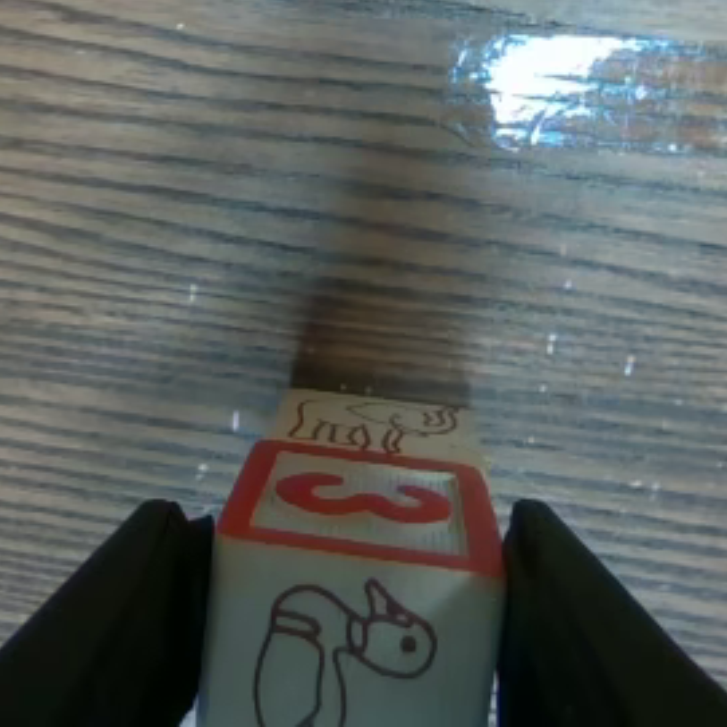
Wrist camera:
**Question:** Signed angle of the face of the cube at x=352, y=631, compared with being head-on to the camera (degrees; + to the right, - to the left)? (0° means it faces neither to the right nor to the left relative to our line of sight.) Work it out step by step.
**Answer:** Normal (right, down, forward): (-0.01, 0.04, -1.00)
Result: -2

